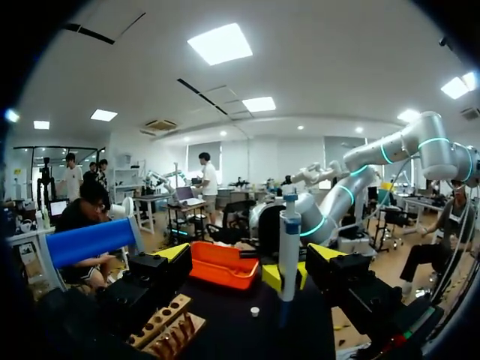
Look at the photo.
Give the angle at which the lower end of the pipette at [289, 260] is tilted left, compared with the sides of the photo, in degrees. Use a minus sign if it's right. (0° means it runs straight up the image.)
2
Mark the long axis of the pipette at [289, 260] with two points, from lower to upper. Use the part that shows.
[283, 326] and [288, 192]
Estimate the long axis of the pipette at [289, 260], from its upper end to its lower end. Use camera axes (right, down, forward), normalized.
x=0.05, y=1.00, z=-0.06
